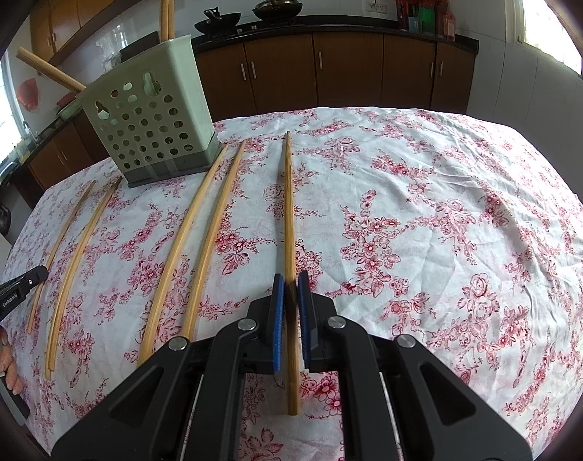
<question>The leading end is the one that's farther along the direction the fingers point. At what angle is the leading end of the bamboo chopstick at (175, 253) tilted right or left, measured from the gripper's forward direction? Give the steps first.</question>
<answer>Ends: upper (225, 146); lower (142, 365)
Axis, lower to upper (right, down, forward): (0.07, -0.78, 0.62)
Fingers: (0.00, -0.28, 0.96)
Result: 5 degrees right.</answer>
